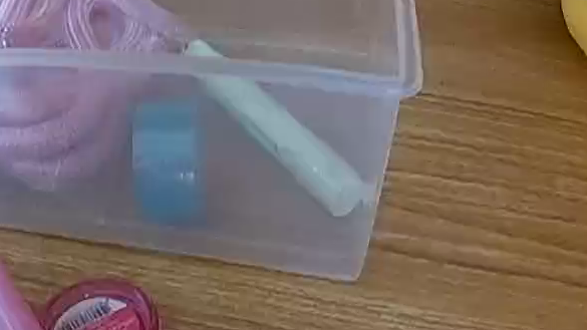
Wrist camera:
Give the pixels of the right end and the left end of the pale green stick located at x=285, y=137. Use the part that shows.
x=359, y=207 and x=208, y=69
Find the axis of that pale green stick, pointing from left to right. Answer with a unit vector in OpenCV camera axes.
(0.67, 0.60, 0.44)
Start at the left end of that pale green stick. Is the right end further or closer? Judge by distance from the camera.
Further.
